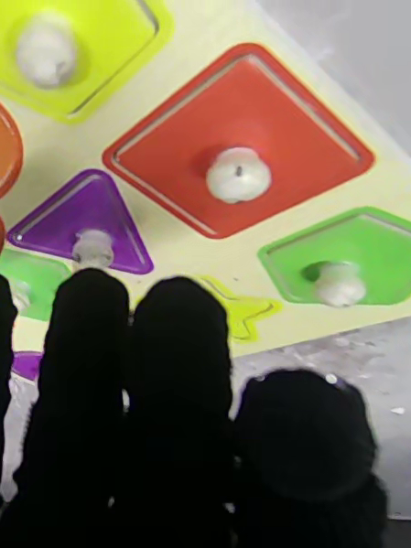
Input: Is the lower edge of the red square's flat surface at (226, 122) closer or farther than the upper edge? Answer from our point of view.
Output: Farther
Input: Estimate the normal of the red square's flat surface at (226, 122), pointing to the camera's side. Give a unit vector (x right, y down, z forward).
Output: x=-0.01, y=0.81, z=-0.59
